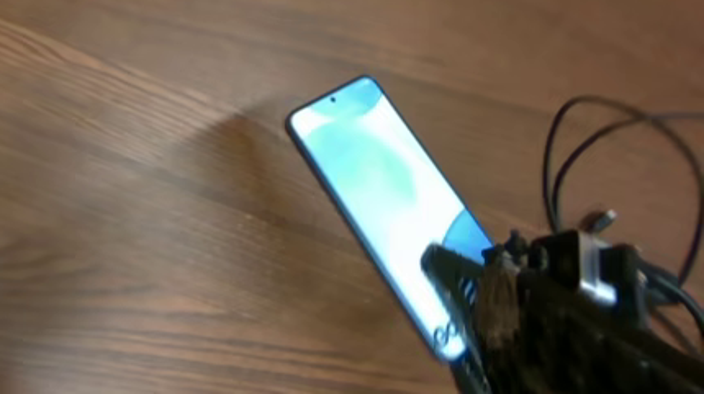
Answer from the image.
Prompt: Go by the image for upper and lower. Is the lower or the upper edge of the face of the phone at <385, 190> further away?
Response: The upper edge.

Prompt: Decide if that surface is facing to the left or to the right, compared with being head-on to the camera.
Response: To the right.

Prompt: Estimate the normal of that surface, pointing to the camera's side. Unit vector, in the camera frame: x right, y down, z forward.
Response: (0.48, -0.25, -0.84)

